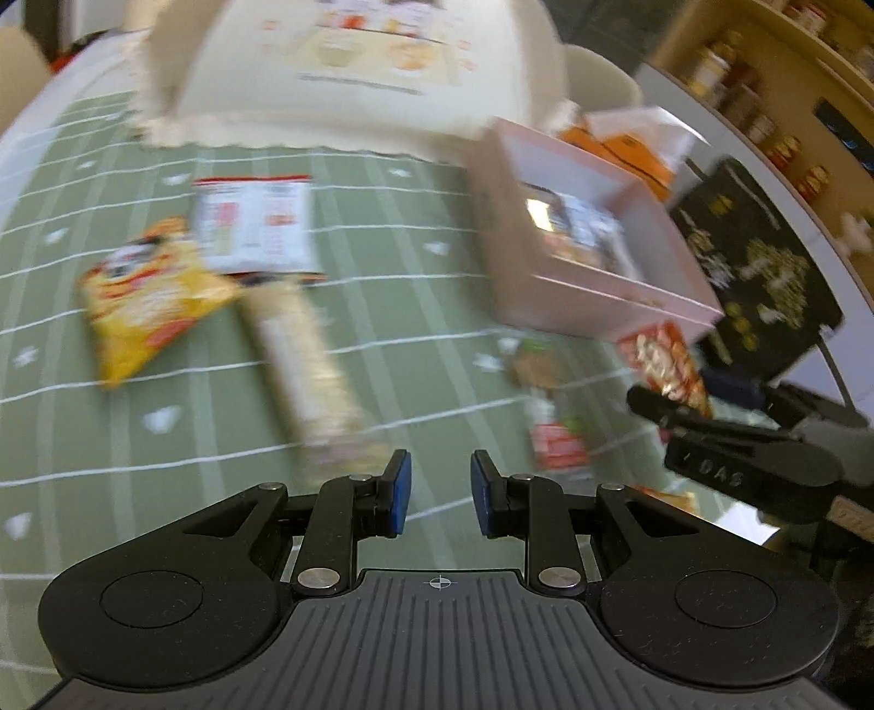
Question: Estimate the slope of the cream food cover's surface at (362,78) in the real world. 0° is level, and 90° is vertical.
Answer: 56°

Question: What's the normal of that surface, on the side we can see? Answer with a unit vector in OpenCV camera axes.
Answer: (0.29, 0.42, -0.86)

